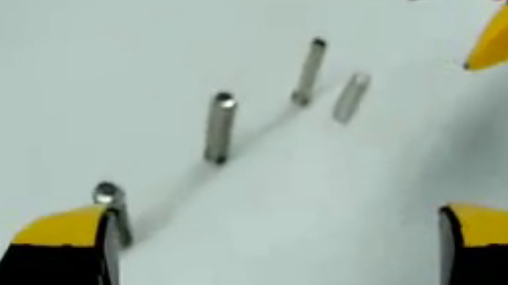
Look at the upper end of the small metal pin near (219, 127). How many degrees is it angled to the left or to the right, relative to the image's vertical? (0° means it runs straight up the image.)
8° right

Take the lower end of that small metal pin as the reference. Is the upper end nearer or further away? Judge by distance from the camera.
nearer

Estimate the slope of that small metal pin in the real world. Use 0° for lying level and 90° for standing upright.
89°

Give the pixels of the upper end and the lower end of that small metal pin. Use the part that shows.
(224, 91) and (214, 163)

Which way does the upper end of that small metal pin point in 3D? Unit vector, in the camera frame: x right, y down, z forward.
(0.15, -0.61, -0.78)

